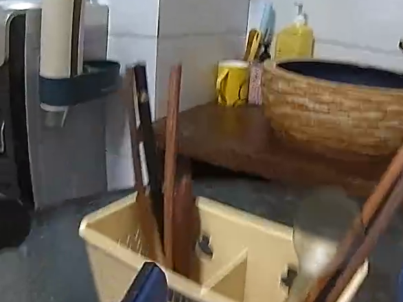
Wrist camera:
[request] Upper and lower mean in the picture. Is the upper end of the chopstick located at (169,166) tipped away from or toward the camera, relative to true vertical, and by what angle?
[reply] Away from the camera by 30°.
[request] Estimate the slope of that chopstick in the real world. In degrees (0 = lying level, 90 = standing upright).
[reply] 60°.
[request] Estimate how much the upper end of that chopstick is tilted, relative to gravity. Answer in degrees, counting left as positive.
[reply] -2
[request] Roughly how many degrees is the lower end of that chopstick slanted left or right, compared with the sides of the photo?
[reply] Left by 2°.
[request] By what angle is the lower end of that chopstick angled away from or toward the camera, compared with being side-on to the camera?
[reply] Toward the camera by 8°.
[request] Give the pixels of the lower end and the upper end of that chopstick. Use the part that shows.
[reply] (168,269) and (175,63)
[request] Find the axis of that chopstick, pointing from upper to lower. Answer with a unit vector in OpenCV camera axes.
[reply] x=-0.03, y=0.99, z=-0.16
